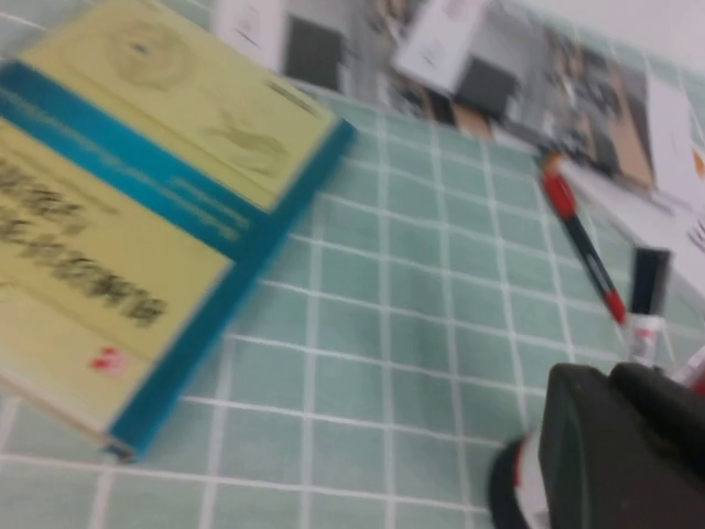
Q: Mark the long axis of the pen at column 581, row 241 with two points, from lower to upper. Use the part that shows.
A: column 623, row 324 and column 542, row 160
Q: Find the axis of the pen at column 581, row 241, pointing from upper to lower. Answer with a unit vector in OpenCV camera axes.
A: [0.27, 0.86, -0.43]
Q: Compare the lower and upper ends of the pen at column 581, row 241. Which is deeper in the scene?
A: the upper end
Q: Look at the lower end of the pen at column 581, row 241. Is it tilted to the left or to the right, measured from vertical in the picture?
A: to the right
